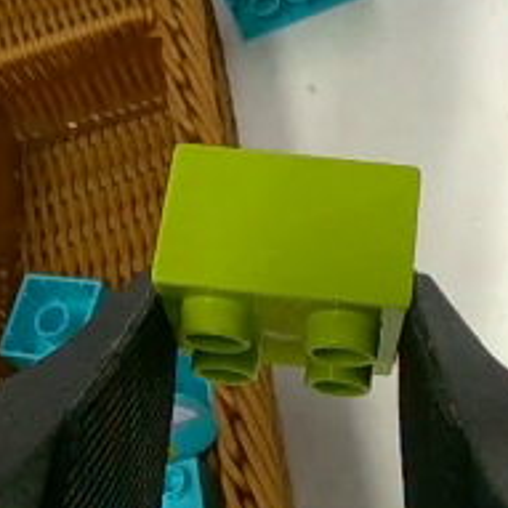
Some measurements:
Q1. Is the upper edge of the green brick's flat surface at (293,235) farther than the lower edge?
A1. Yes

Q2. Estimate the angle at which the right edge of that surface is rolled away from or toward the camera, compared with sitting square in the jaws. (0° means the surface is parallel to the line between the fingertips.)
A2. 4° away

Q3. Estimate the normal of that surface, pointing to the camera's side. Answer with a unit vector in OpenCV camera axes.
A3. (0.00, -0.33, -0.94)

